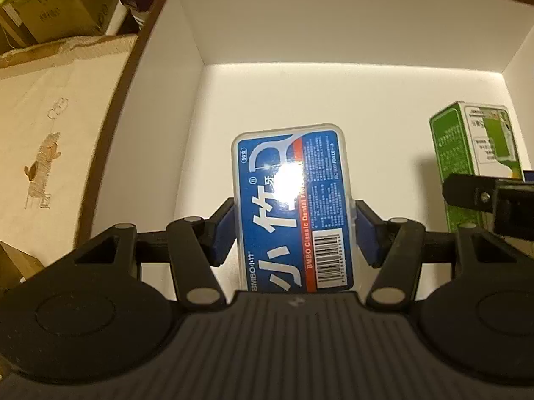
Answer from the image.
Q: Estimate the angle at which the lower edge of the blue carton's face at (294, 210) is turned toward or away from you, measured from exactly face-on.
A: toward me by 2 degrees
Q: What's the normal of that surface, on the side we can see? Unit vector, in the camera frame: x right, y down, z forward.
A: (-0.16, -0.07, -0.99)
